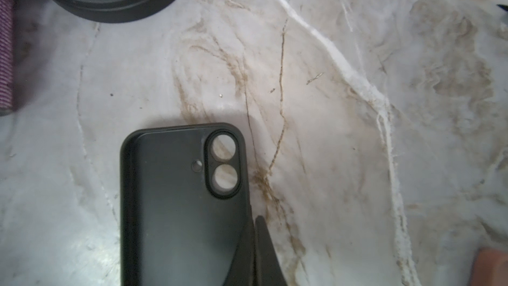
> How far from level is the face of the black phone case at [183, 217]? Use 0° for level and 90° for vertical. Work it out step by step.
Normal (right, down, forward): x=0.02, y=0.00, z=-1.00
Up: x=0.06, y=-0.02, z=-1.00
Result: 3°.
